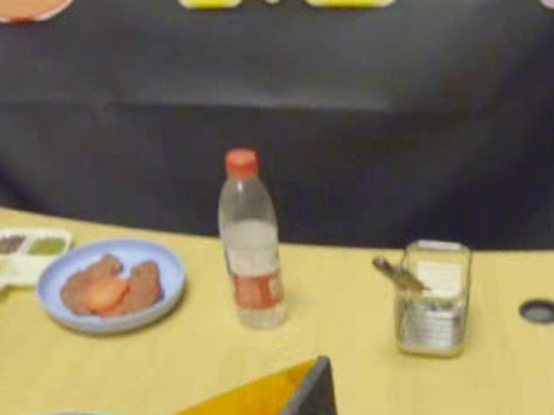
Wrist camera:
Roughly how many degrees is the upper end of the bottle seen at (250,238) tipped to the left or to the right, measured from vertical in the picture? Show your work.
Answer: Ends: upper (242,149); lower (263,326)
Result: To the left by 7°.
